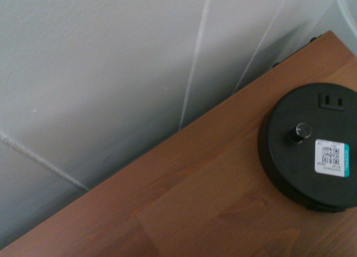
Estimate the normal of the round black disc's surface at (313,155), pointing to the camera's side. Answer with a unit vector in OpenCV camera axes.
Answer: x=0.06, y=-0.31, z=-0.95
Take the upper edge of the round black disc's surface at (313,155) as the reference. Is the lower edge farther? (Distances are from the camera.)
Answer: No
